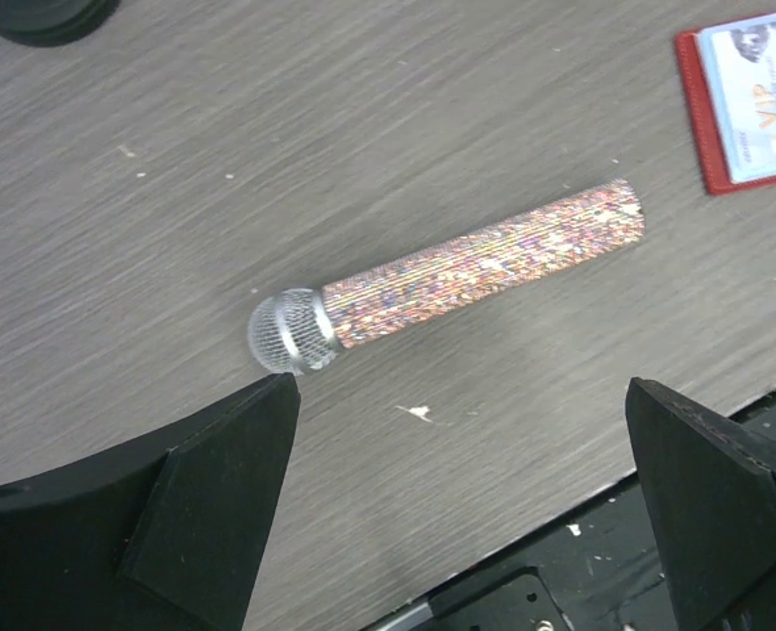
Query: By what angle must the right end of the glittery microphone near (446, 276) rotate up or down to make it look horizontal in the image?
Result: Turn it 21° down.
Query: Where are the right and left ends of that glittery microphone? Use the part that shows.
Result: (638, 201) and (252, 352)
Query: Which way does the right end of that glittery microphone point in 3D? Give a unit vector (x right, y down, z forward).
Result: x=0.92, y=-0.37, z=-0.10
